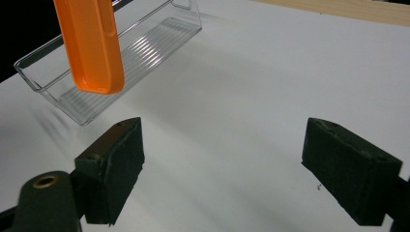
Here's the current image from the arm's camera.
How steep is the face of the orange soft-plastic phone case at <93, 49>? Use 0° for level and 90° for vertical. 55°
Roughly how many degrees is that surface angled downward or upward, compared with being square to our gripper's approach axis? downward by 2°
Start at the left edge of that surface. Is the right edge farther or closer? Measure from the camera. closer
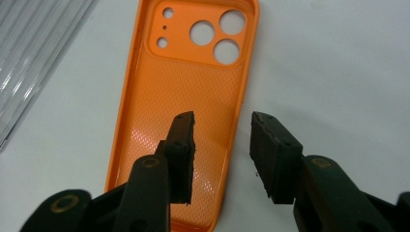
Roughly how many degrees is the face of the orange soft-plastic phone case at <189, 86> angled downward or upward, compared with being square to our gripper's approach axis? upward by 19°
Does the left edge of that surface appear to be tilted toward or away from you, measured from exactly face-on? away from me
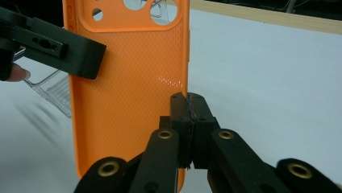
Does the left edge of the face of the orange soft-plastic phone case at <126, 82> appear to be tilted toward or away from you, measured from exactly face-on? away from me
